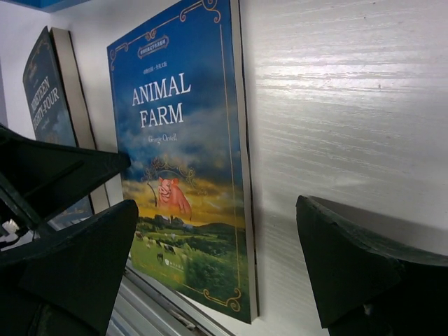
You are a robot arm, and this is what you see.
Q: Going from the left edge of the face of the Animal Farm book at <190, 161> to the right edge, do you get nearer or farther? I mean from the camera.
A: Nearer
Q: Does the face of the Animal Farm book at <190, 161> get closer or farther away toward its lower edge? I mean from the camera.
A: Farther away
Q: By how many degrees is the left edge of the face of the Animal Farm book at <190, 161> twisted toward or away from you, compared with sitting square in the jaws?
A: Away from me by 39°
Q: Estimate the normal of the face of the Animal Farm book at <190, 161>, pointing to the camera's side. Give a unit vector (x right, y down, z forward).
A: (-0.64, 0.15, -0.76)
